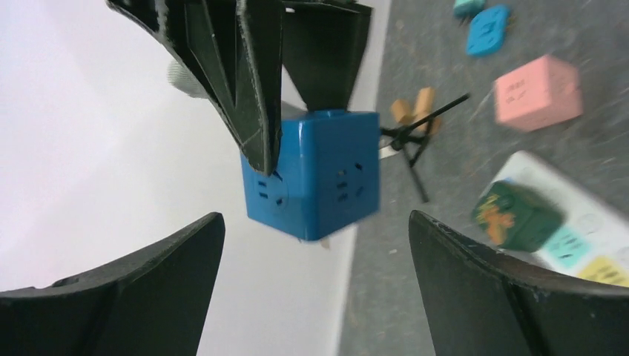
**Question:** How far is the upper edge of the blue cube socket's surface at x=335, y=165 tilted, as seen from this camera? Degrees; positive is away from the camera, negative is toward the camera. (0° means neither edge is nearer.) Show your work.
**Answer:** Normal (right, down, forward): (0.63, 0.09, -0.77)
Result: -5

